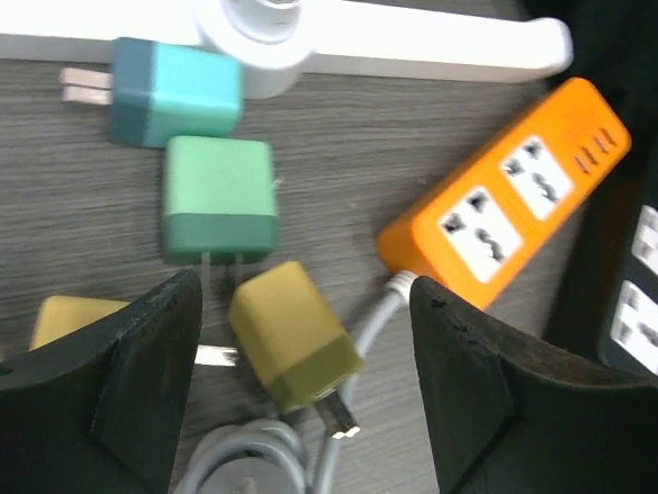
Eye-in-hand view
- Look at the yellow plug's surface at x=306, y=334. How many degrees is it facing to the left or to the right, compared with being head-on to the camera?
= to the right by 11°
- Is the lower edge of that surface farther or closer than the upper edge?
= closer
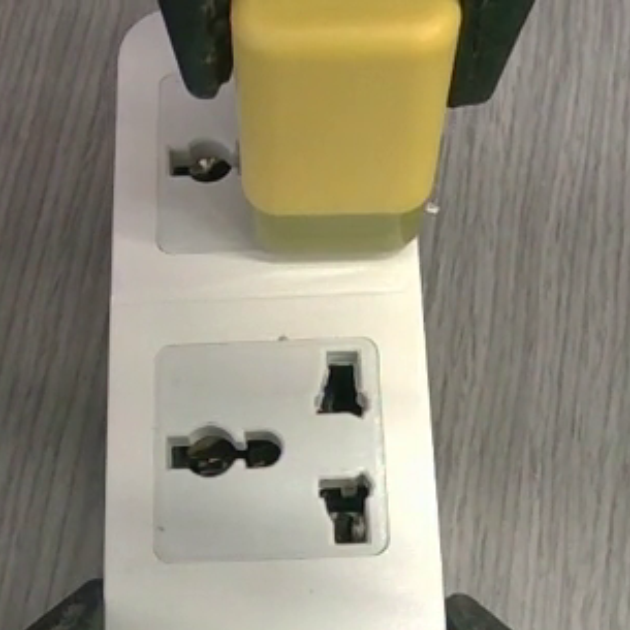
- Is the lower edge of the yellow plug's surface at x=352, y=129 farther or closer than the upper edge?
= farther
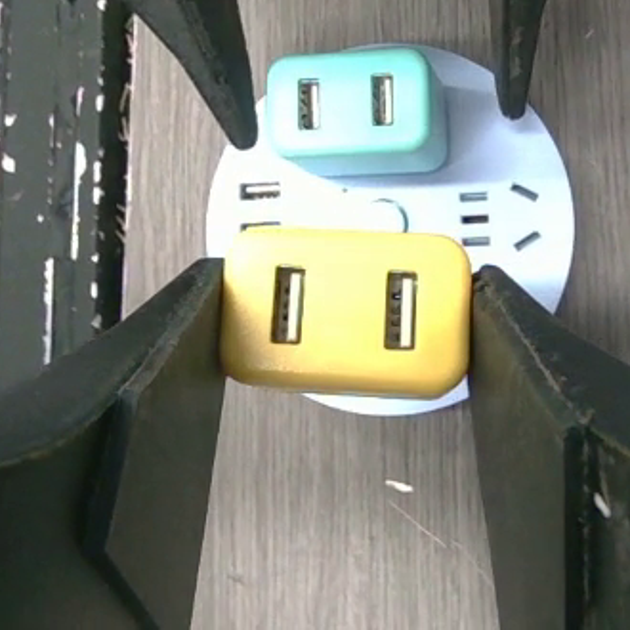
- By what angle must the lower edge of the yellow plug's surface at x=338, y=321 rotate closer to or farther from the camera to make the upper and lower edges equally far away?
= 0°
